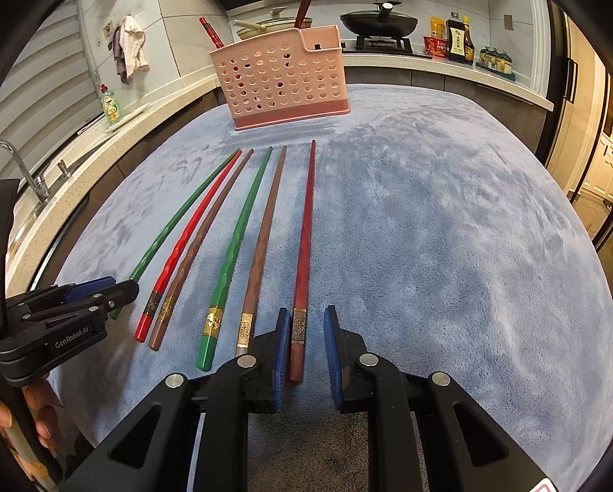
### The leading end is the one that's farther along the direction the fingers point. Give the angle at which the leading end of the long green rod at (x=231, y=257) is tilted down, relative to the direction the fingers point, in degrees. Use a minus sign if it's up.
-38

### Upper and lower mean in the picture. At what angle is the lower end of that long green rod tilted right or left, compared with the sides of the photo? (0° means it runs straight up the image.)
17° left

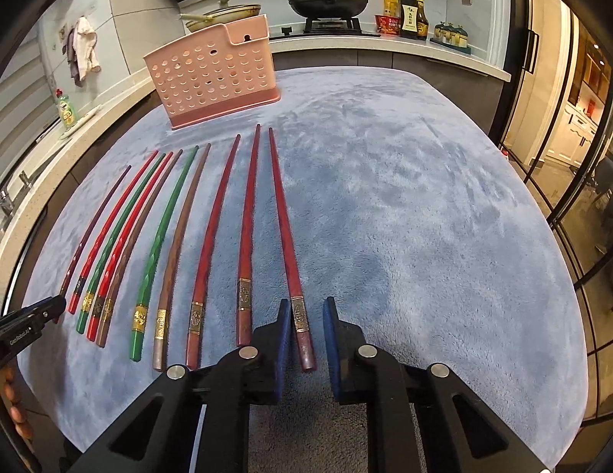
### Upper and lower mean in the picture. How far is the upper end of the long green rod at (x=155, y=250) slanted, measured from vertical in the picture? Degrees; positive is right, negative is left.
16

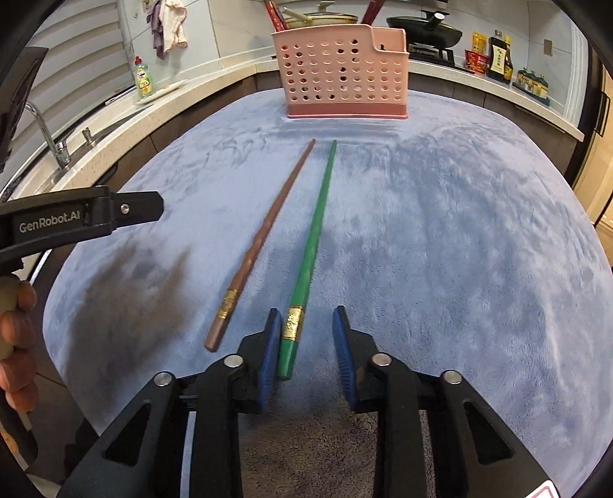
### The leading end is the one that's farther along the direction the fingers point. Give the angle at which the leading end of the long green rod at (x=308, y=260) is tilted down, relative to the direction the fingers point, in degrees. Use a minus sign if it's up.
-38

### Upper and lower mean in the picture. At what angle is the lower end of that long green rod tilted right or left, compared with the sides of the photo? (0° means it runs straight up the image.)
13° left

